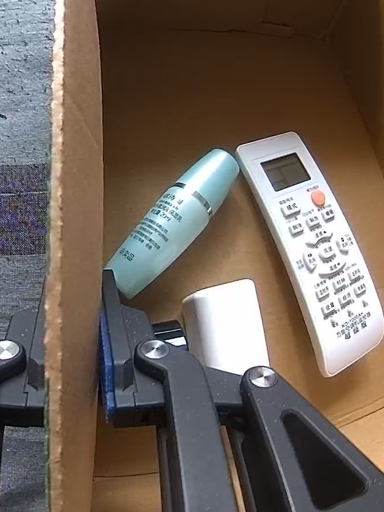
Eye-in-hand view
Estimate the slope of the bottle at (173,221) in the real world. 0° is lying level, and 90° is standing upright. 5°.
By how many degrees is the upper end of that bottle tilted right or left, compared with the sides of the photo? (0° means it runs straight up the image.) 40° right.
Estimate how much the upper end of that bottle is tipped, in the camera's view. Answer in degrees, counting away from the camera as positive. 17
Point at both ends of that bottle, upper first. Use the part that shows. (228,153) and (115,287)
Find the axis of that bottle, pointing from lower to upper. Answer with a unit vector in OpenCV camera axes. [0.62, -0.75, 0.24]
